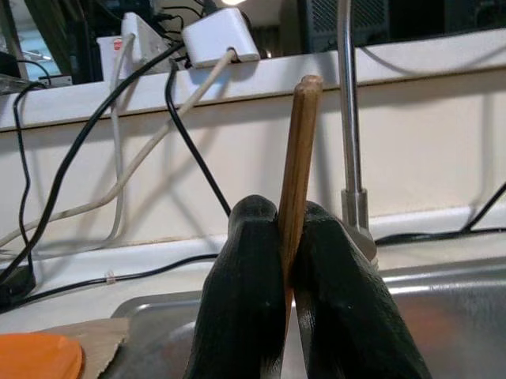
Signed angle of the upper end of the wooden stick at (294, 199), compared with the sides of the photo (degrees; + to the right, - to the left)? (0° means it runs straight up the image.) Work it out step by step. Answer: Ends: upper (307, 75); lower (281, 327)
Result: 6
